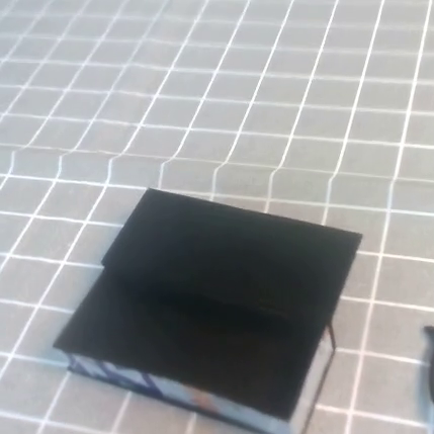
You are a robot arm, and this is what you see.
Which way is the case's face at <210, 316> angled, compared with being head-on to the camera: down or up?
Up
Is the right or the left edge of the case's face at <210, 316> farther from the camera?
The left edge
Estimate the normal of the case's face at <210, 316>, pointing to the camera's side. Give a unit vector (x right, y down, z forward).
(-0.25, -0.58, -0.78)
